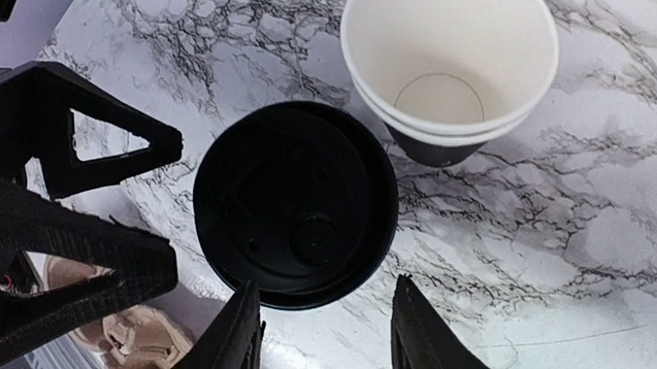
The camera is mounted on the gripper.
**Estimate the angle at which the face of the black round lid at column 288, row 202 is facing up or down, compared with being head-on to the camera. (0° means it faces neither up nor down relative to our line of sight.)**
4° up

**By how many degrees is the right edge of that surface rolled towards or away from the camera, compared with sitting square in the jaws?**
14° towards the camera

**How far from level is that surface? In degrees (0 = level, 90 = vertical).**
2°

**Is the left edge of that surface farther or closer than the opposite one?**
farther

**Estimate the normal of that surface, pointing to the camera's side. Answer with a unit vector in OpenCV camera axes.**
(-0.23, -0.12, -0.97)

